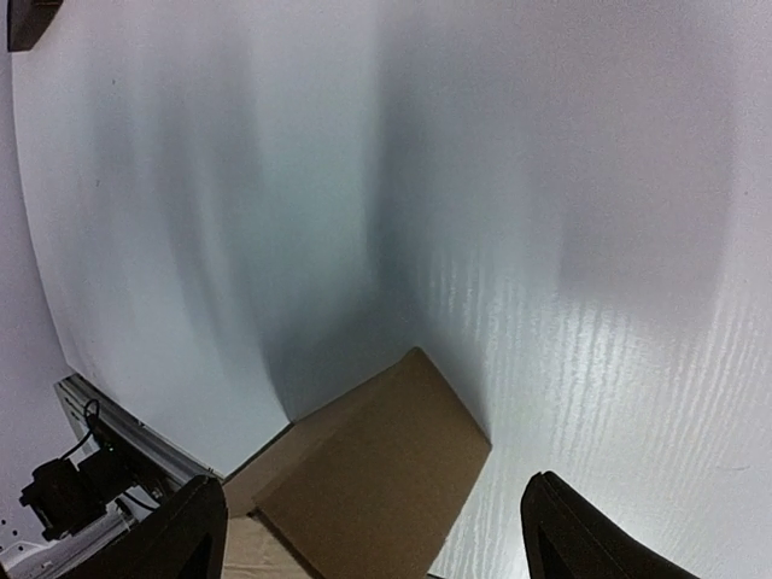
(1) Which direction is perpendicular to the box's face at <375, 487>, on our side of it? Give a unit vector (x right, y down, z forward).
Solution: (0.63, -0.49, -0.61)
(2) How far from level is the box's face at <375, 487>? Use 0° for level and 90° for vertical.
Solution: 88 degrees
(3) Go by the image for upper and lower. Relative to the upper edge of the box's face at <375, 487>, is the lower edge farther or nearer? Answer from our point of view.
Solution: Nearer
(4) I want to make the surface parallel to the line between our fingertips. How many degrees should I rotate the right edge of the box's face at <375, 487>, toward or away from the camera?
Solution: Turn it 38 degrees toward the camera
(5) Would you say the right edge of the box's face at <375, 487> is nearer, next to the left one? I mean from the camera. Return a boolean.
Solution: False
